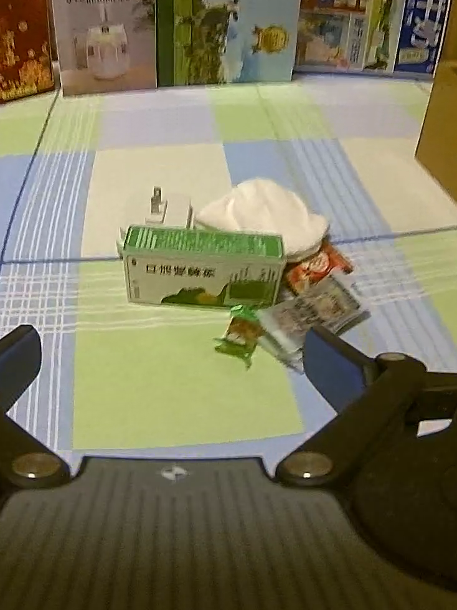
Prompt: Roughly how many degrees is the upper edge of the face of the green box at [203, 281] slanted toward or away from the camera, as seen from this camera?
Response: 45 degrees toward

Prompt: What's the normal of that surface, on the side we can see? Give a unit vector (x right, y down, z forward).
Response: x=-0.03, y=0.74, z=-0.68

